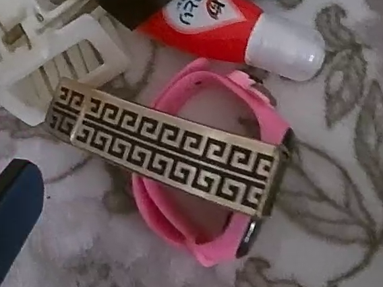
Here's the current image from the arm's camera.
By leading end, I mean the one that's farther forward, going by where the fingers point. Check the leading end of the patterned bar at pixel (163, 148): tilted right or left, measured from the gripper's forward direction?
left

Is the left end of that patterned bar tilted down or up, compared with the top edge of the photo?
up

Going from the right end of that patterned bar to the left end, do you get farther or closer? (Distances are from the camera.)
farther

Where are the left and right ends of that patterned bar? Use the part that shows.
(52, 101) and (277, 189)

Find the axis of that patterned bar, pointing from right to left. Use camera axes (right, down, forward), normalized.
(-0.87, -0.32, 0.37)

